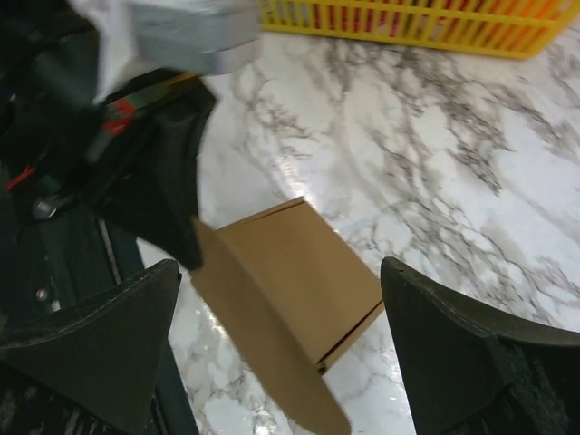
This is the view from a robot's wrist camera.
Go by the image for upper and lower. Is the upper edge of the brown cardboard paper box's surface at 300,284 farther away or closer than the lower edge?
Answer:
Farther away
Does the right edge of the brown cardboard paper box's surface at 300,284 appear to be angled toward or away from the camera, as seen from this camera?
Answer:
Away from the camera
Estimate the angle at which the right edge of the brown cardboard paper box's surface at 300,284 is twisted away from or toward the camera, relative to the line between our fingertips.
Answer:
Away from the camera by 29°
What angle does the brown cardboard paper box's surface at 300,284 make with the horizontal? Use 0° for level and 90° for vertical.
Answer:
43°
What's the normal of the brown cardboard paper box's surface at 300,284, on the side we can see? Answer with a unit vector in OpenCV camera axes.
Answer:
[0.47, -0.63, -0.62]
